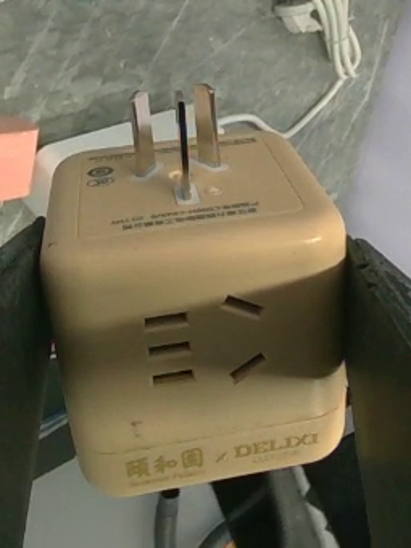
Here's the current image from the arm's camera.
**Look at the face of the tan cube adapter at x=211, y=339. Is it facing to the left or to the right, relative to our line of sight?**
right

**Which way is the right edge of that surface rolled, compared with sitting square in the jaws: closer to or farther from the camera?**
farther

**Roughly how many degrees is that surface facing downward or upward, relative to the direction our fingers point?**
29 deg up

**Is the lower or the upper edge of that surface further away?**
lower

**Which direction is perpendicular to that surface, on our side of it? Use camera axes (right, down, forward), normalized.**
(0.12, 0.50, -0.86)

